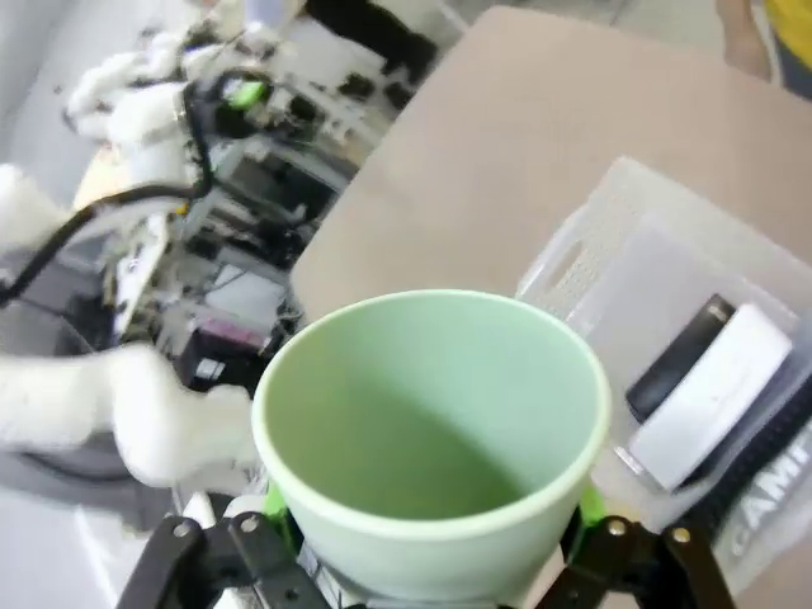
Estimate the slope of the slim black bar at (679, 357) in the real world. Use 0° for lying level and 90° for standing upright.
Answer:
12°
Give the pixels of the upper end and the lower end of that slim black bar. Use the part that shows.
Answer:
(727, 300) and (629, 412)
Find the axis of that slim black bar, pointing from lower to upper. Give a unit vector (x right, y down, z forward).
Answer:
x=0.71, y=-0.71, z=-0.07
